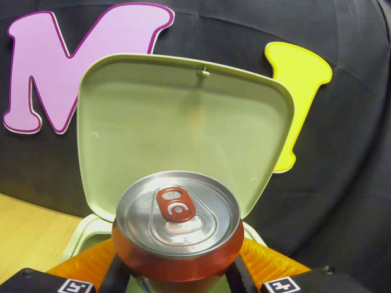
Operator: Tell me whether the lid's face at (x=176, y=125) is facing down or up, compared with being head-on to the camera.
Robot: down
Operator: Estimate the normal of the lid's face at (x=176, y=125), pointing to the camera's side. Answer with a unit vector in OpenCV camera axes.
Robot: x=0.15, y=0.41, z=-0.90
